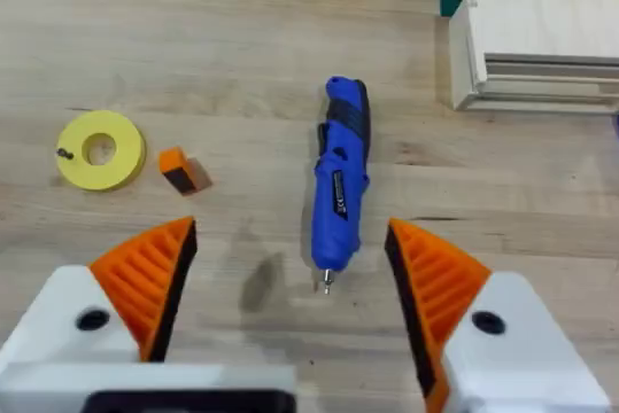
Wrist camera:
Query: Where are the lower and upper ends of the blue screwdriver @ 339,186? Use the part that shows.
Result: 326,293 and 353,78
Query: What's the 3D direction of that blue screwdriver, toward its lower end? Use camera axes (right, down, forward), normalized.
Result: [-0.14, 0.96, -0.24]
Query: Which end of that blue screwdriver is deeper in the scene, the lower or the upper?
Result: The upper end
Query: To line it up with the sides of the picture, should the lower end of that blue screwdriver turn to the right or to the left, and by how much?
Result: Turn it 7 degrees to the right
